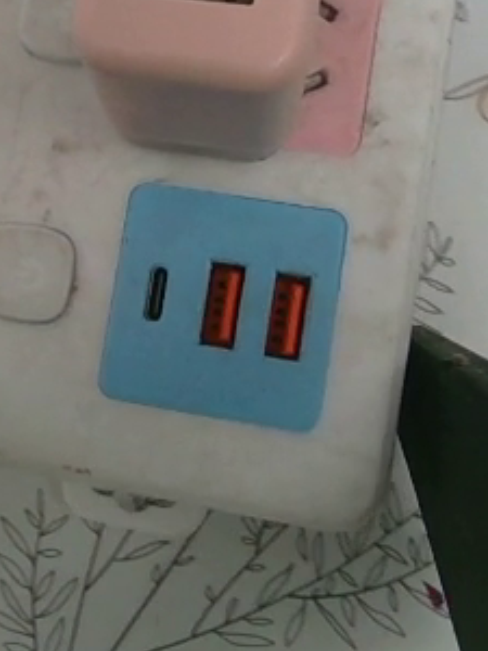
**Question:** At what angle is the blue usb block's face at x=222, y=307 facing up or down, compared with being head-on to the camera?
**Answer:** 0 degrees

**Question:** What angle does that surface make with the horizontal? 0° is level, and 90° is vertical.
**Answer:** 1 degree

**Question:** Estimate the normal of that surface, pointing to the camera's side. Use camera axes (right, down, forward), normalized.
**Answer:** [0.01, 0.02, -1.00]

